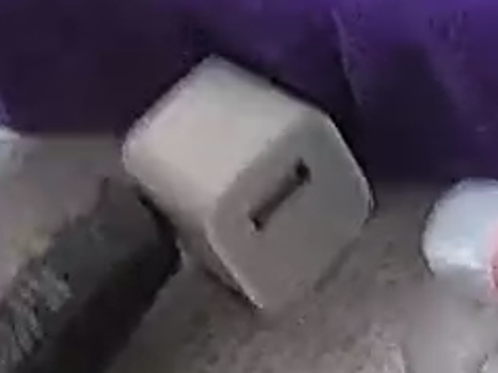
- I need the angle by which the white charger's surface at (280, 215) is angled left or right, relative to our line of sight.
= Right by 32°.
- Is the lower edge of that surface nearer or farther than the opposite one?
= Farther.
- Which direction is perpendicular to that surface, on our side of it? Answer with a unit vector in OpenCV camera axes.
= [0.47, 0.33, -0.82]
